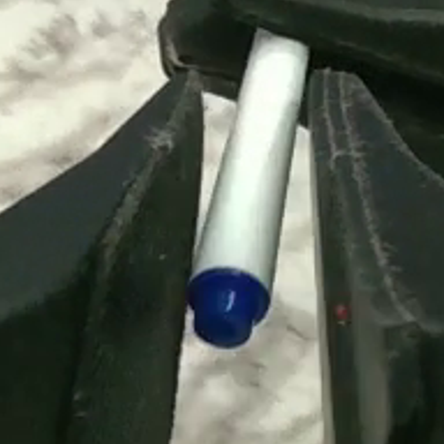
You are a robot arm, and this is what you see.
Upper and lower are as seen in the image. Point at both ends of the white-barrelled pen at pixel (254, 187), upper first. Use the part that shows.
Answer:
(282, 36) and (224, 348)
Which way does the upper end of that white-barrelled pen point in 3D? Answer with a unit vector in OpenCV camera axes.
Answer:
(0.15, -0.68, 0.72)
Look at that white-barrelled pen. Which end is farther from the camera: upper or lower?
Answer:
upper
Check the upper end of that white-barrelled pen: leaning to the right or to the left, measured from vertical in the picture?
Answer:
right
